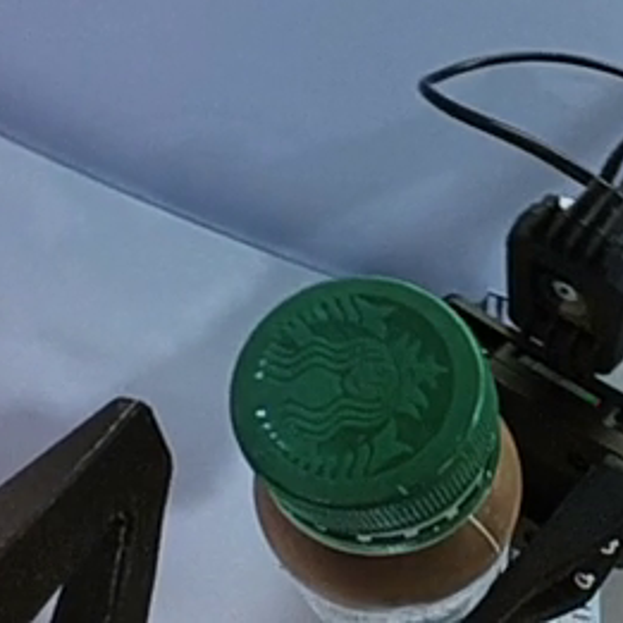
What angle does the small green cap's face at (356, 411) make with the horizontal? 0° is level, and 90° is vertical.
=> 33°
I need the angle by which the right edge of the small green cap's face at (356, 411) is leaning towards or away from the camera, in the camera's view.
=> 11° towards
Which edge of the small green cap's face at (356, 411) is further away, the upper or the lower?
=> Upper
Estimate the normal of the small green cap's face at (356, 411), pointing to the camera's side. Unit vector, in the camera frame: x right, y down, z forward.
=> x=-0.22, y=-0.41, z=-0.89
